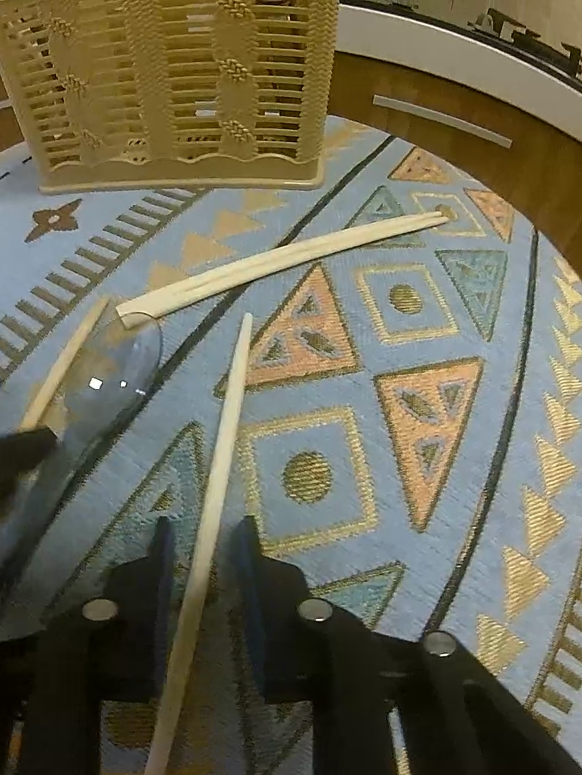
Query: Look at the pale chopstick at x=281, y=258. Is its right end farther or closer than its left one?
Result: Farther.
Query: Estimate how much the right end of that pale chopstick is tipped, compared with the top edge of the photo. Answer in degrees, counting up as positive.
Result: 18
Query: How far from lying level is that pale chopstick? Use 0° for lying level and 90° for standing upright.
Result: 0 degrees.
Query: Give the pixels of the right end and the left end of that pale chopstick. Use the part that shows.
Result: x=447, y=214 and x=120, y=319
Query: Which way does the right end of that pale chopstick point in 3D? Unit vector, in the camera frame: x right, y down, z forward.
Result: (0.84, -0.39, 0.36)
